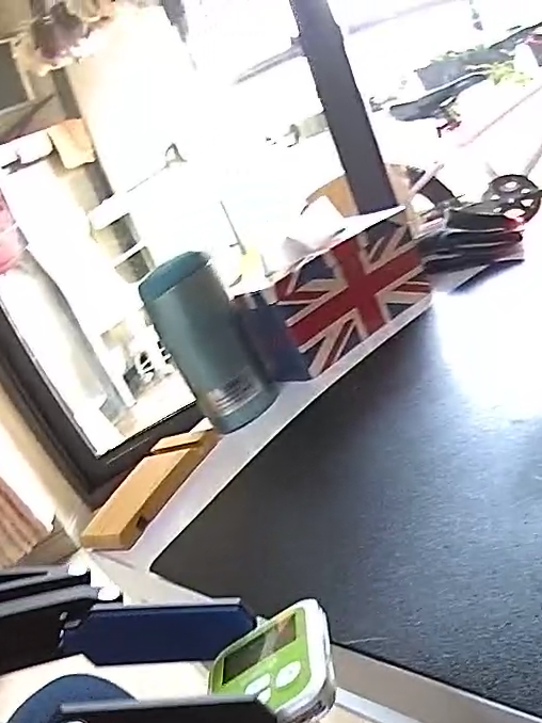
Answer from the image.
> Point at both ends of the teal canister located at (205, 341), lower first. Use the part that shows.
(245, 424) and (169, 259)
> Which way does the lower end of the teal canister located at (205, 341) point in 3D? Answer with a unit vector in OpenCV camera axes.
[0.43, 0.87, 0.25]
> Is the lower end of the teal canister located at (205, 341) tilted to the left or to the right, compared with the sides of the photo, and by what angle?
25° right
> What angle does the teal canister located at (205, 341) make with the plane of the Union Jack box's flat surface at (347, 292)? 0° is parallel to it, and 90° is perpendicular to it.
0°
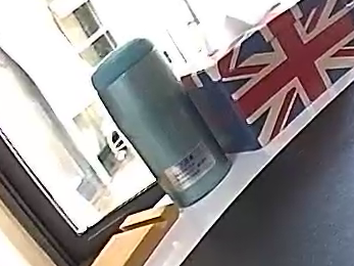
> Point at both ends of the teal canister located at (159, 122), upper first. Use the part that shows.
(112, 51) and (209, 192)
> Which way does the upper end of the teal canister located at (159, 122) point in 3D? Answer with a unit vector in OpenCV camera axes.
[-0.59, -0.78, -0.20]
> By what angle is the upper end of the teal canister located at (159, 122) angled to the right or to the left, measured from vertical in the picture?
35° left
